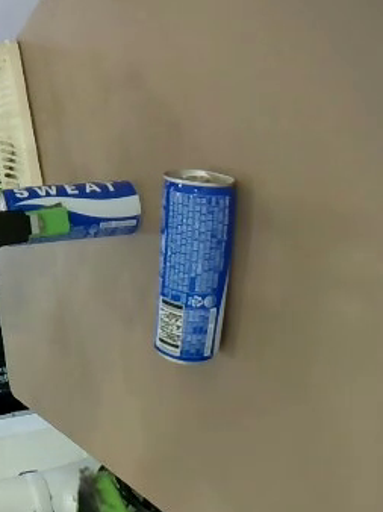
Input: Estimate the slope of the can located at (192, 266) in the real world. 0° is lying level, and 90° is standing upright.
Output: 1°.
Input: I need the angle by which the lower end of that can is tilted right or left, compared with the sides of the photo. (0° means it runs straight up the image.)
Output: Left by 4°.
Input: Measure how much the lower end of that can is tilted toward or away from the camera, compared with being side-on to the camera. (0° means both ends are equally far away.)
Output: Away by 17°.
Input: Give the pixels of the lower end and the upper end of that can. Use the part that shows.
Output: (183, 362) and (197, 169)
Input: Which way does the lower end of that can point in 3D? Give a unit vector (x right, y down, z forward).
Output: (-0.07, 0.96, 0.27)
